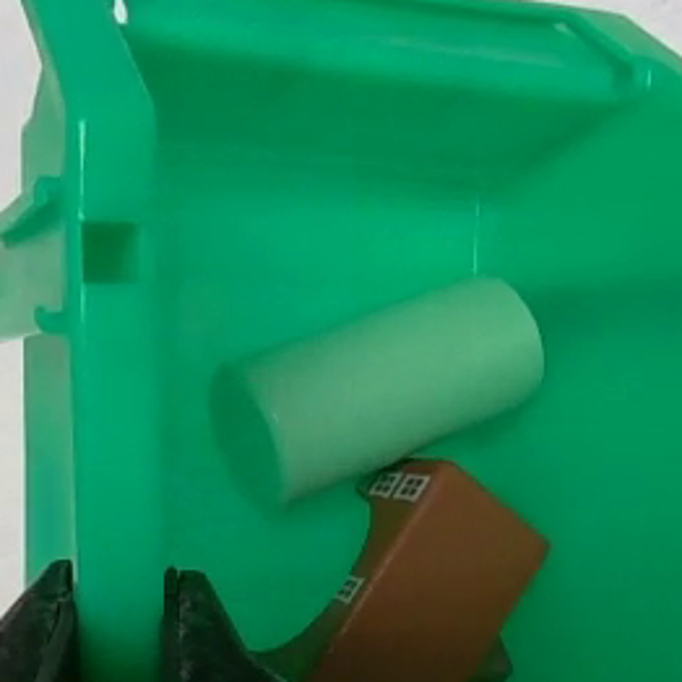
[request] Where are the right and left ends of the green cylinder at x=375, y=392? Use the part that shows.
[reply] x=534, y=320 and x=225, y=460
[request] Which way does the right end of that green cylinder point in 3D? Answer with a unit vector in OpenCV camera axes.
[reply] x=0.85, y=-0.37, z=0.39
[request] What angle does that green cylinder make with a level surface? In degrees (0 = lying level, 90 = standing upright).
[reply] 27 degrees
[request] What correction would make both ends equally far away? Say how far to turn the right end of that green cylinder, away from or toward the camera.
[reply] Turn it 24 degrees toward the camera
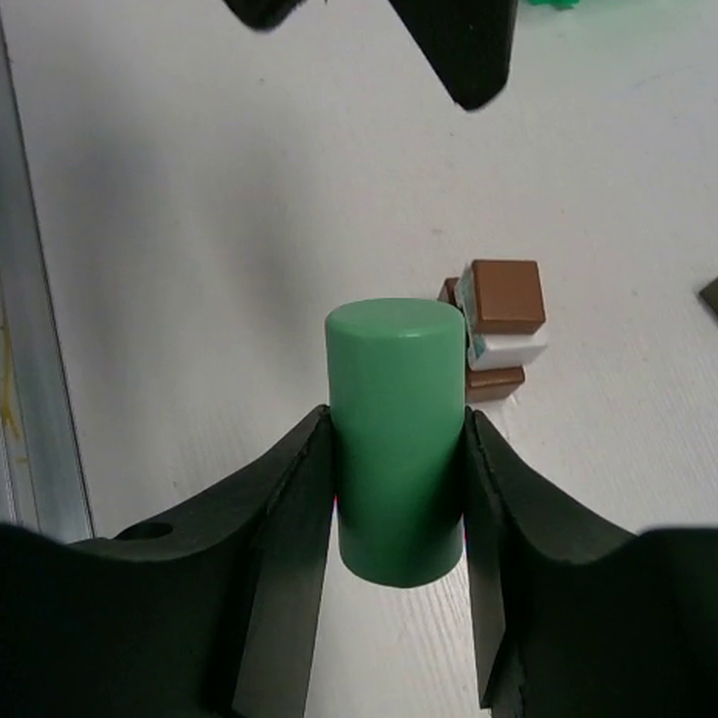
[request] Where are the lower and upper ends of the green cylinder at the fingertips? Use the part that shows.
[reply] x=403, y=586 and x=392, y=298
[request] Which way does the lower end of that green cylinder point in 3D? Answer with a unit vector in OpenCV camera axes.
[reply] x=0.06, y=0.94, z=0.33
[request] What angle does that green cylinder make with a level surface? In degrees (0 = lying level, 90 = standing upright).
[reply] 39 degrees
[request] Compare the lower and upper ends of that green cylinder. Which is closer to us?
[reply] Upper
